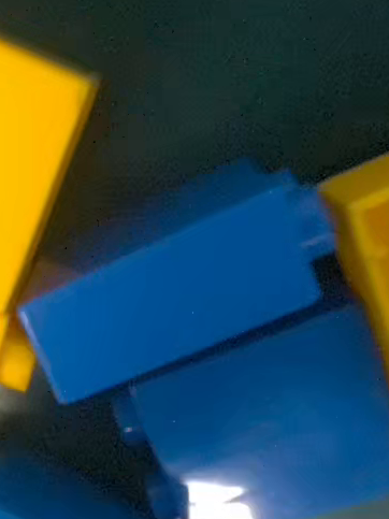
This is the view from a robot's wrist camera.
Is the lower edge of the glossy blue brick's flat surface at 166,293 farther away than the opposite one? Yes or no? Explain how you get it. Normal (right, down, forward): x=0.12, y=0.18, z=-0.98
Result: Yes
